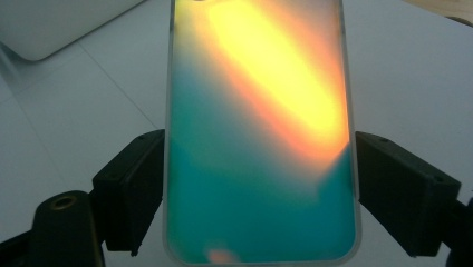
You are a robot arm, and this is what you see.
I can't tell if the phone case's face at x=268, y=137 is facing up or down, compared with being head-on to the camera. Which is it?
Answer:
up
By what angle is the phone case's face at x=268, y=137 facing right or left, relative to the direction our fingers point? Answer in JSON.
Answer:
{"direction": "none", "degrees": 0}
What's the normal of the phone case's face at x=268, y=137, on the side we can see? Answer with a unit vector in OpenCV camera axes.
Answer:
(0.00, -0.16, -0.99)
